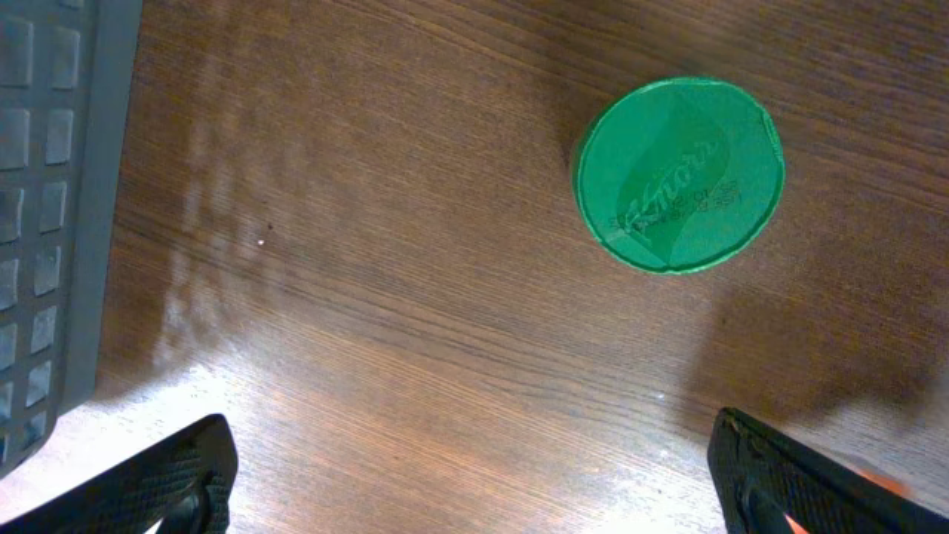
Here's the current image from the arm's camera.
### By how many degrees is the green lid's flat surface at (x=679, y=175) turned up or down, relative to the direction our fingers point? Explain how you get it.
Normal (right, down, forward): (-0.17, 0.27, -0.95)
Fingers: (0.00, -0.44, 0.90)
Result: 10 degrees up

